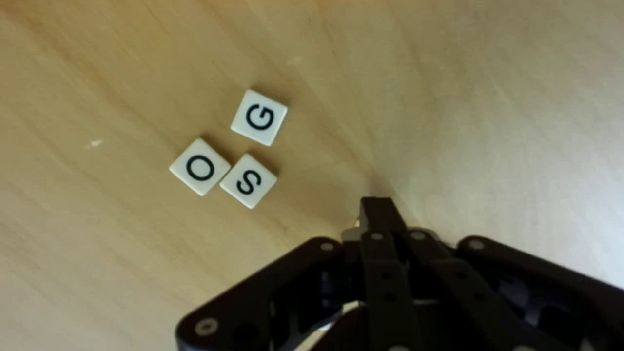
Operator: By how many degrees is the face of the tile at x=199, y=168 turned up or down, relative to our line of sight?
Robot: Down by 12°.
